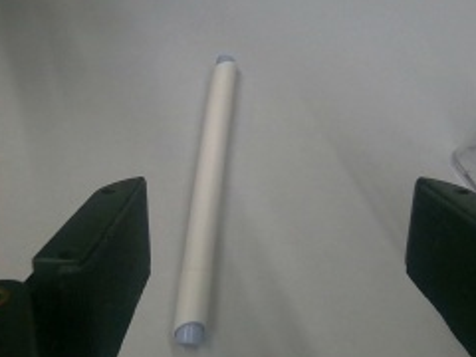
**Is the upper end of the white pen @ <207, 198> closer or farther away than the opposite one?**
Farther away.

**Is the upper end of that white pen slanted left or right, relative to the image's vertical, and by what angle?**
Right by 8°.

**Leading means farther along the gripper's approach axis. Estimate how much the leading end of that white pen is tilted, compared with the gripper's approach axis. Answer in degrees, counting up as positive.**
41

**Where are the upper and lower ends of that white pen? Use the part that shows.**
<226, 56> and <186, 345>

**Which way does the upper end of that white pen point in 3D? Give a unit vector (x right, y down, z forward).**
[0.08, -0.86, 0.51]

